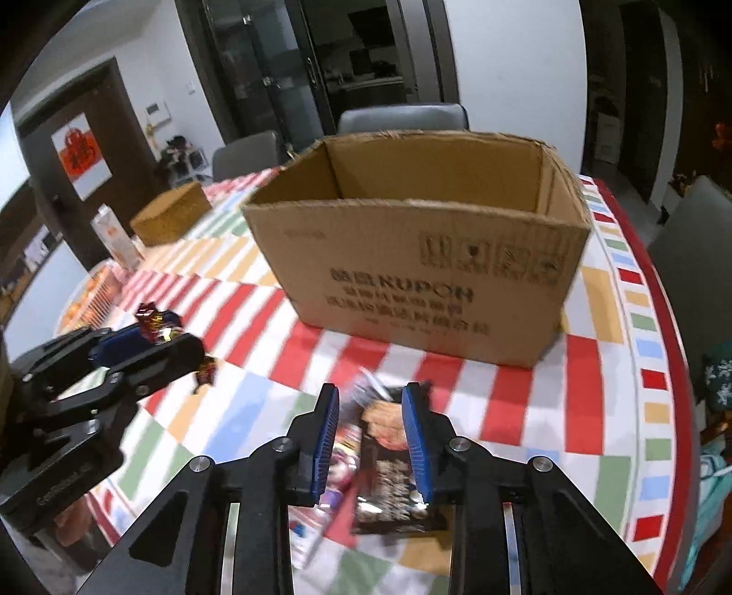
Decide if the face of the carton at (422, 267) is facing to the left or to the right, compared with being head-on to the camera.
To the left
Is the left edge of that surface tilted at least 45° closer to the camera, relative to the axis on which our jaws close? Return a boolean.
False
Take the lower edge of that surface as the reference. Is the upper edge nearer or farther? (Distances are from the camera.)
Nearer
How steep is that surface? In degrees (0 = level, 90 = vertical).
89°
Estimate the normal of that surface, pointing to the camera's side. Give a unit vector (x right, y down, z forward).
[-0.36, 0.75, -0.56]
